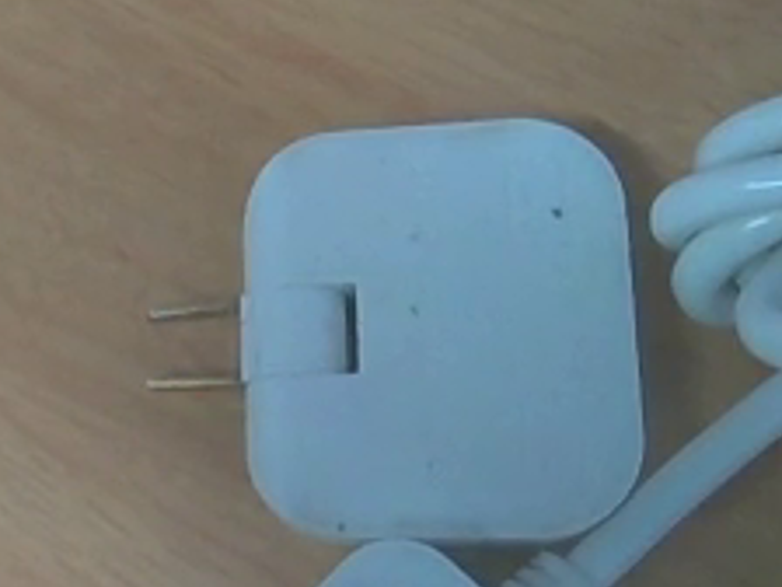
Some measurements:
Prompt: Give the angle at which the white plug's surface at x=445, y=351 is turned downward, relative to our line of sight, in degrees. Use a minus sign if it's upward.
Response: -13

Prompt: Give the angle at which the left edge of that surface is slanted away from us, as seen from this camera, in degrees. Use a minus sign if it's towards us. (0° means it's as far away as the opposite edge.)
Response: -2

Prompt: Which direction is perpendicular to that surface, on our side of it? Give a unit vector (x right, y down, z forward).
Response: x=0.00, y=-0.27, z=-0.96

